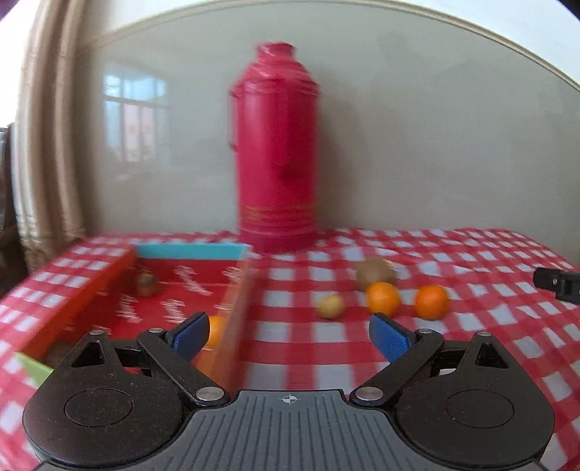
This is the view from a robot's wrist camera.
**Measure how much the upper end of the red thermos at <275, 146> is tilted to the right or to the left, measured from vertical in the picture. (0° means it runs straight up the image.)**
Right by 1°.

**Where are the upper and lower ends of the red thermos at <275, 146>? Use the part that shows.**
<277, 41> and <275, 253>

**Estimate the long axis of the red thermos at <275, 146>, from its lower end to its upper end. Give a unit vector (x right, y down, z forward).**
(0.02, -0.93, -0.36)

